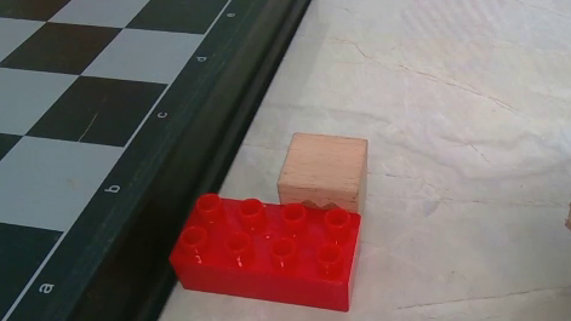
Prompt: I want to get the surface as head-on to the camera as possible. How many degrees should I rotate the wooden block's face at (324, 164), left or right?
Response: turn it right by 5 deg

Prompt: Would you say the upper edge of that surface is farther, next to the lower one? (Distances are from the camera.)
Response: yes

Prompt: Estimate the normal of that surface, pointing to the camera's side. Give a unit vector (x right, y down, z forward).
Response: [-0.12, -0.71, -0.69]

